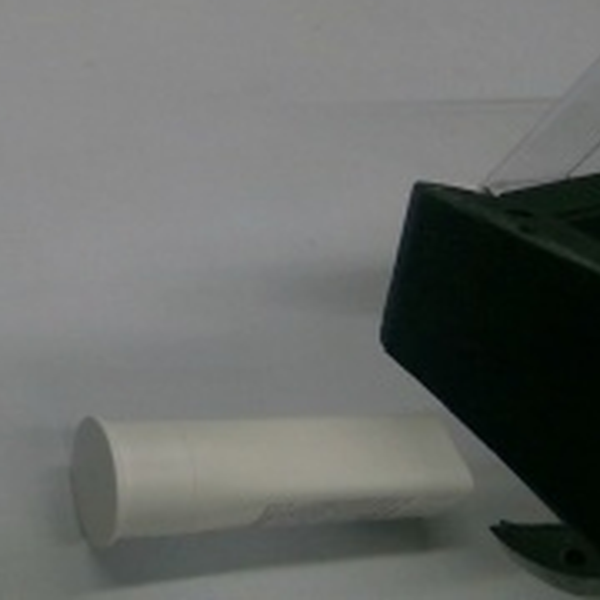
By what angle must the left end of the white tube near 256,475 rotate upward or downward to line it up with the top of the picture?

turn it up by 3°

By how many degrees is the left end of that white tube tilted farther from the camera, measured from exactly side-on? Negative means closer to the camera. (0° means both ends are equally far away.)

-36

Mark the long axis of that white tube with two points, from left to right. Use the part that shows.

73,484 and 467,463

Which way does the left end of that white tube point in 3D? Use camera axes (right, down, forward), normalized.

(-0.79, 0.00, -0.61)

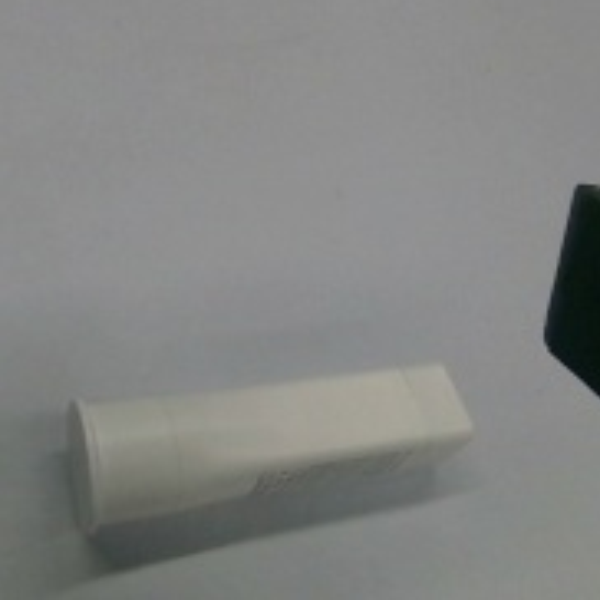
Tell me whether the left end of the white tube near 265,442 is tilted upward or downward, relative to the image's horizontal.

down

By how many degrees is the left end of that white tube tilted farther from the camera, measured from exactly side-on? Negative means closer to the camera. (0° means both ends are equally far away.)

-26

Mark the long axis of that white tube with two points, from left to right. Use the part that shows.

71,472 and 467,410

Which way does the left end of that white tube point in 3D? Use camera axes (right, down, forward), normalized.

(-0.88, 0.09, -0.47)

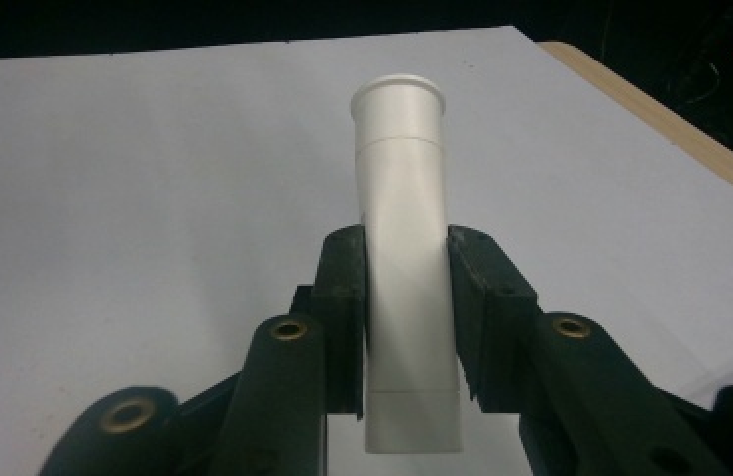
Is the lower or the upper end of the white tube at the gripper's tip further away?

upper

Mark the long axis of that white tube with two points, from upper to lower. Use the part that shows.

388,75 and 421,453

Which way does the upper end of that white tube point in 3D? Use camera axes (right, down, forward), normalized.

(-0.05, -0.94, 0.33)

